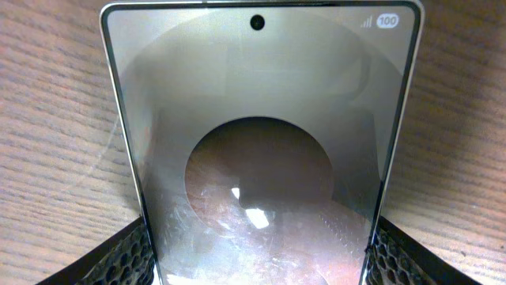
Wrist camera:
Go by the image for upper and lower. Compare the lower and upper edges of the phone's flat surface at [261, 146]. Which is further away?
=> the lower edge
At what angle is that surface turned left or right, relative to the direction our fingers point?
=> 0°
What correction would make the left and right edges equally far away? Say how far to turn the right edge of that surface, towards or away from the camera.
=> turn it 2° towards the camera
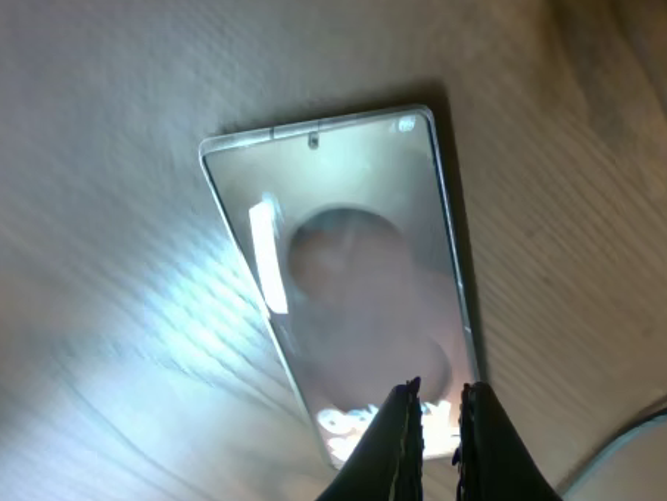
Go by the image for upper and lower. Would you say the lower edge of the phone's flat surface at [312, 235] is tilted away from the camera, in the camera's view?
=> yes
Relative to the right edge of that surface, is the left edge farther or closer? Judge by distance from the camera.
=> farther
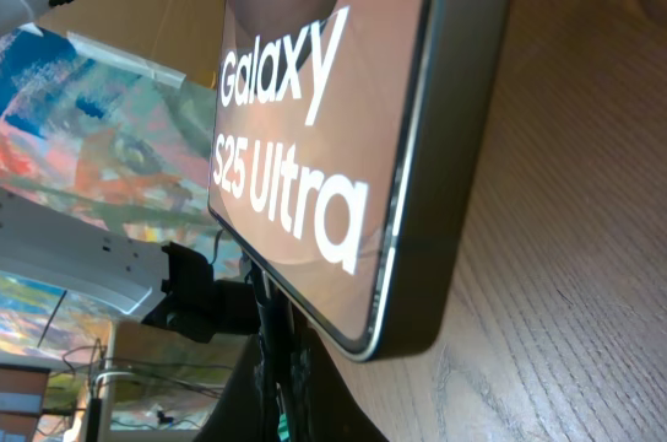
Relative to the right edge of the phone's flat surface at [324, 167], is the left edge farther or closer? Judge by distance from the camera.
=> farther
